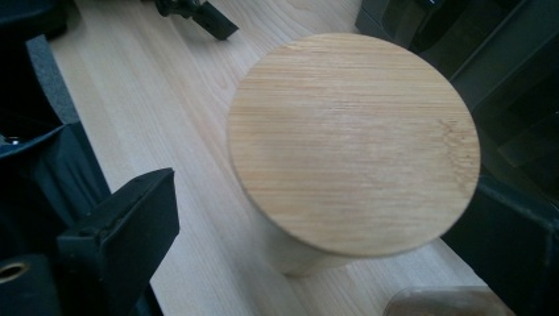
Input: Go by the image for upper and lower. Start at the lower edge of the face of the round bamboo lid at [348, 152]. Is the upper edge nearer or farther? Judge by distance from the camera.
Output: farther
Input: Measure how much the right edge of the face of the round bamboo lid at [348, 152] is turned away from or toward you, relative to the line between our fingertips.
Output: 2 degrees away from me
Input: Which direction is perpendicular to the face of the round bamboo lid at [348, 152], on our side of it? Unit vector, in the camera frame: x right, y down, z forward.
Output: [0.04, -0.43, -0.90]
